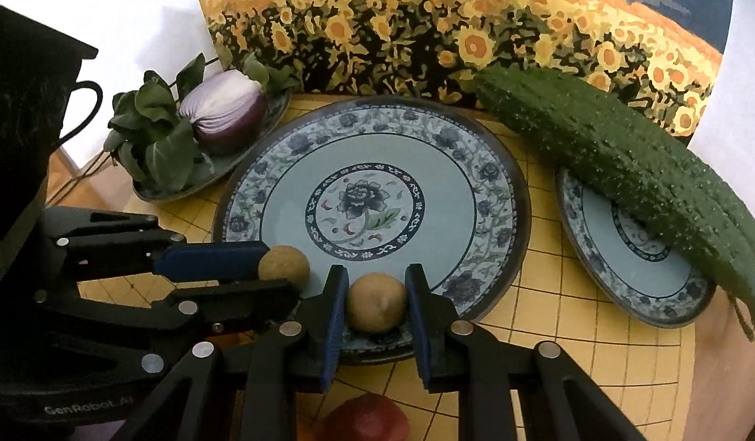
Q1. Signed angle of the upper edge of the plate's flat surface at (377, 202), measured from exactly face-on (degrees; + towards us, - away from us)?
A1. -37

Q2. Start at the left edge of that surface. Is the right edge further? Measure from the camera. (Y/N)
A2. N

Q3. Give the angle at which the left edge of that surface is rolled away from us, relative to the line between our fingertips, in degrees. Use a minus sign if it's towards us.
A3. 8

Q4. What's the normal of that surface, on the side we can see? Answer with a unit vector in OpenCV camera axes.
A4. [-0.14, -0.55, -0.83]

